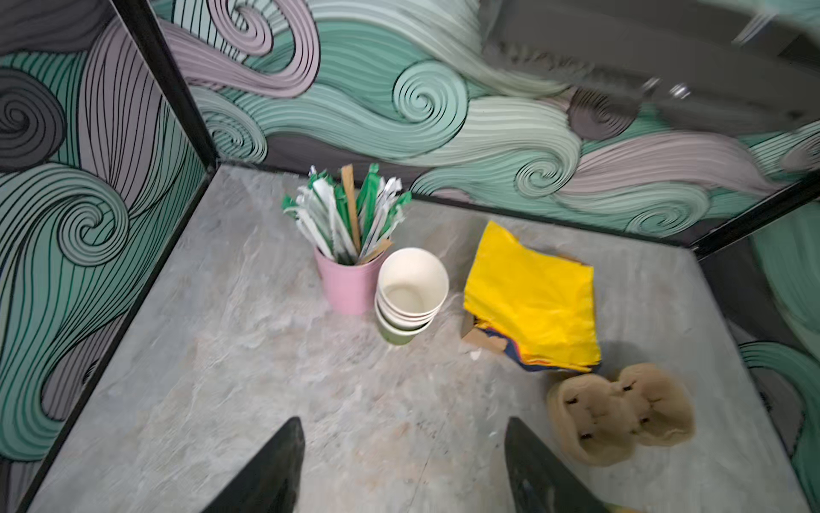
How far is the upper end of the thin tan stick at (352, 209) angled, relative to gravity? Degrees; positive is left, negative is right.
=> 8
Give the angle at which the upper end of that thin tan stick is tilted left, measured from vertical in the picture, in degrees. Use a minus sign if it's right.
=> 8
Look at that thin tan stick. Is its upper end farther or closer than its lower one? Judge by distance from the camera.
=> Closer
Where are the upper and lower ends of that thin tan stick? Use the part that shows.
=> (346, 165) and (358, 251)
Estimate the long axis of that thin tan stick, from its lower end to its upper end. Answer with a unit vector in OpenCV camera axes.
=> [-0.02, -0.81, -0.58]
